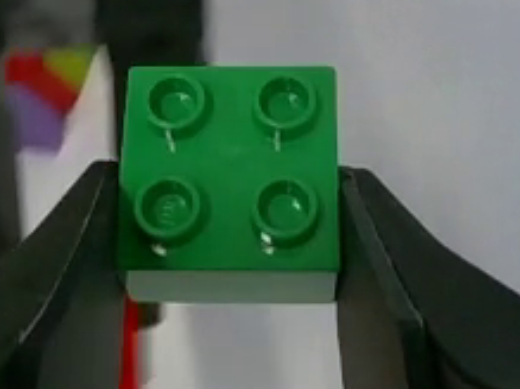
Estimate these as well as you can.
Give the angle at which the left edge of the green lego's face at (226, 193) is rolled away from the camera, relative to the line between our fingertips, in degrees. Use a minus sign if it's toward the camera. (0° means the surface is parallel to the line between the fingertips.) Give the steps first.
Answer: Normal (right, down, forward): x=0.01, y=-0.29, z=-0.96
Line between the fingertips: x=1.00, y=-0.01, z=0.02
Result: 0
